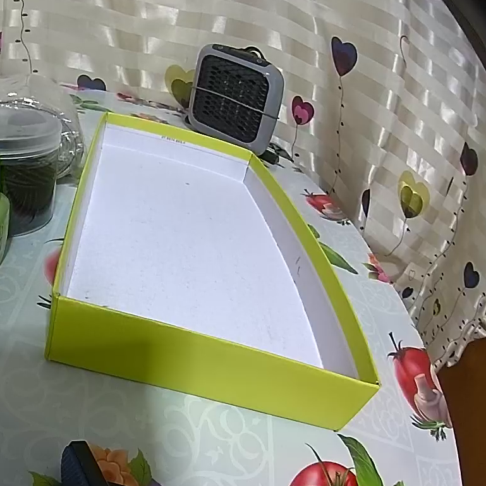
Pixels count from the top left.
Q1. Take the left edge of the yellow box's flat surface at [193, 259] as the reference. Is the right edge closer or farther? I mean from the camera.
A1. farther

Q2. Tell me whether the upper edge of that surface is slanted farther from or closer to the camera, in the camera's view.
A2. farther

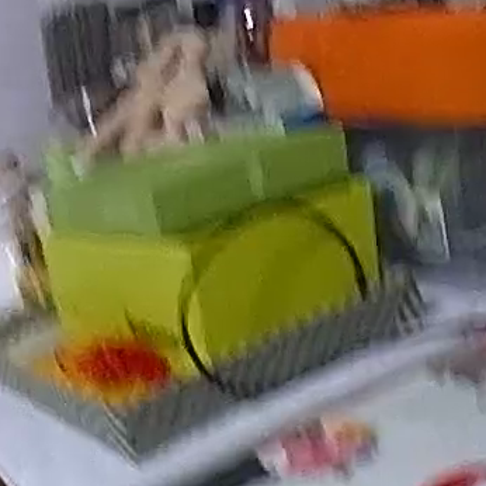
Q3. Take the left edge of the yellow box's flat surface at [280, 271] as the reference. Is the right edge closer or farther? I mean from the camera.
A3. farther

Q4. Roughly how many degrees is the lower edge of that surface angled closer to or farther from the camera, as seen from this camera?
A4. 2° closer

